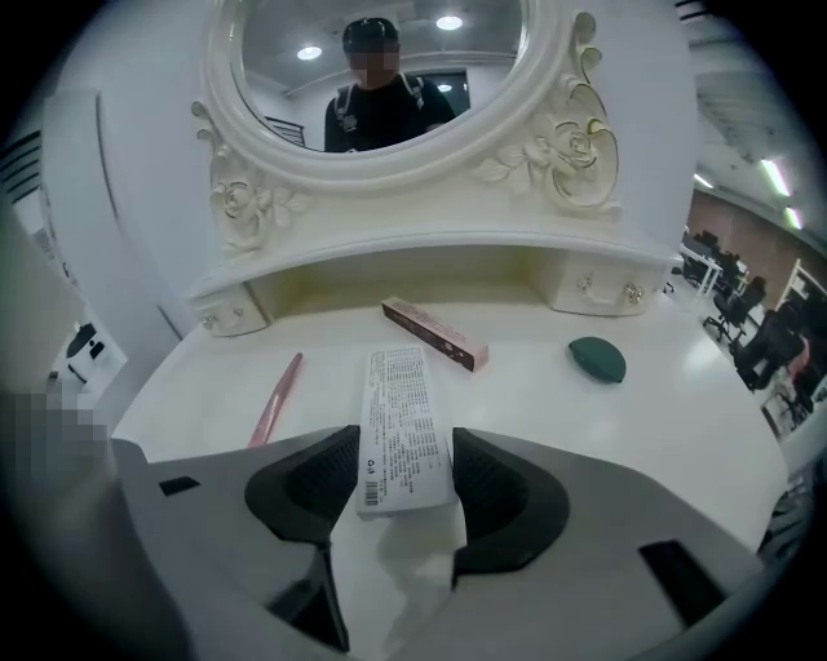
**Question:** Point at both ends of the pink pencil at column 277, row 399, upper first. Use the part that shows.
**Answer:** column 301, row 353 and column 255, row 449

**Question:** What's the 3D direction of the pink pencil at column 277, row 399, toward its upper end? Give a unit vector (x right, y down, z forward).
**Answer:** [0.08, -0.69, 0.72]

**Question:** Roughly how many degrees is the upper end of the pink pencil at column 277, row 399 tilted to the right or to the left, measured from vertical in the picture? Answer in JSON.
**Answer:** {"direction": "right", "degrees": 26}

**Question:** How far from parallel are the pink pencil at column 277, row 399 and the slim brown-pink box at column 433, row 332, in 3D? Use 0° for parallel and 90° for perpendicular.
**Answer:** 45°

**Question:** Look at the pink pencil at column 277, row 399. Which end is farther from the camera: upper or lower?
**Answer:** the upper end

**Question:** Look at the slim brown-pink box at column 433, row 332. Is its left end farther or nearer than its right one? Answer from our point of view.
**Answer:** farther

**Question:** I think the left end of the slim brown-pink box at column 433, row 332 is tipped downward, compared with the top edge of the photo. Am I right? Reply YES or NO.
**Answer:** NO

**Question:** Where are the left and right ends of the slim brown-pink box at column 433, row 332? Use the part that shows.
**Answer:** column 382, row 301 and column 484, row 364

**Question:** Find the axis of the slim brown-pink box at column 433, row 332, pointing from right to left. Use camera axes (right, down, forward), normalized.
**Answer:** [-0.64, -0.43, 0.64]

